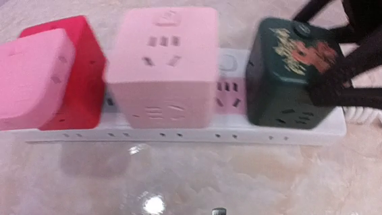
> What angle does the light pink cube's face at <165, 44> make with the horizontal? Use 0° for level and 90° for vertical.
2 degrees
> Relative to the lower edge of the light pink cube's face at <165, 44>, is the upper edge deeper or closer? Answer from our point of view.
deeper
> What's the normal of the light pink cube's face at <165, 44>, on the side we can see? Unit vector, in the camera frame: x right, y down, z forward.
[-0.03, -0.44, -0.90]
